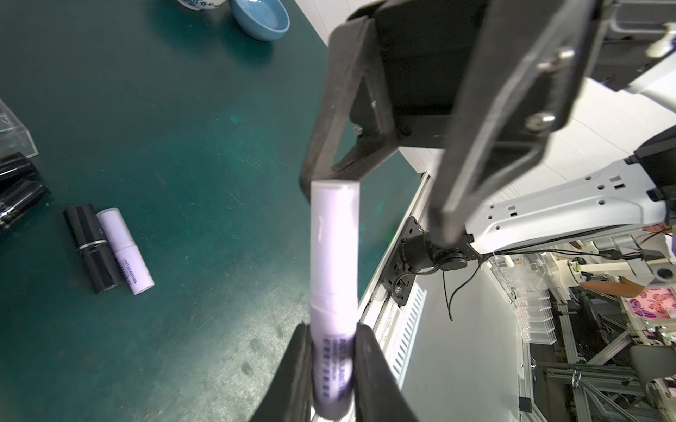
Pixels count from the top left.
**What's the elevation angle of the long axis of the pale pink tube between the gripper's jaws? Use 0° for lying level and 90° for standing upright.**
25 degrees

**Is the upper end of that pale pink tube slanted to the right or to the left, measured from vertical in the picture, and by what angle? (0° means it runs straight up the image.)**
0 degrees

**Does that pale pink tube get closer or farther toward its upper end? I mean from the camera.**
Closer

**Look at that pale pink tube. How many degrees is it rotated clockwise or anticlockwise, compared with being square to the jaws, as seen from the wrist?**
1 degree clockwise

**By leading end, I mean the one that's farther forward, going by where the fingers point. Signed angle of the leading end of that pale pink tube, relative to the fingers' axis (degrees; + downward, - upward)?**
-67

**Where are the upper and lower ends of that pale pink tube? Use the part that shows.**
x=333, y=180 and x=331, y=419

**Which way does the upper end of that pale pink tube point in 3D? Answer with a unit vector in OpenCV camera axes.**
[0.01, -1.00, -0.10]

